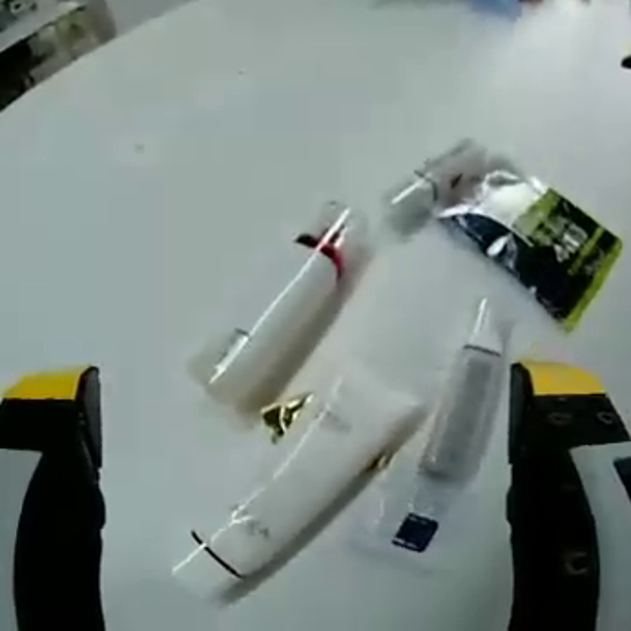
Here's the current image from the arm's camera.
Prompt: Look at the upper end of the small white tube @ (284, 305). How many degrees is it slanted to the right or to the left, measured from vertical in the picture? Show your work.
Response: Ends: upper (350, 210); lower (216, 398)
Result: 36° right

